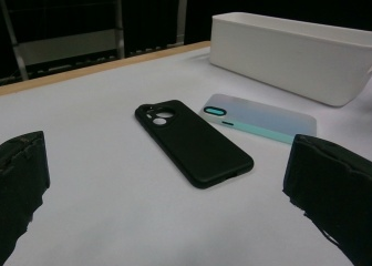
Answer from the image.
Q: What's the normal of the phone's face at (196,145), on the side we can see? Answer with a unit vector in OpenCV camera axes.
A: x=0.09, y=-0.81, z=-0.58
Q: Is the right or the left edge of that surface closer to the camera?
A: Left.
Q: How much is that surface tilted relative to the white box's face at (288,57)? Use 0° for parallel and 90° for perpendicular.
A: 88 degrees.
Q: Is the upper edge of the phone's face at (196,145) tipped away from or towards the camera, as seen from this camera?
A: Away.
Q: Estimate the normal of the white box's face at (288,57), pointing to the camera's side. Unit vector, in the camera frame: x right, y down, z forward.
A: x=-0.71, y=0.39, z=-0.59
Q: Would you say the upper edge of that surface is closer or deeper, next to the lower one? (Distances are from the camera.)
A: Closer.
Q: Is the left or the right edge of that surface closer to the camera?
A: Right.
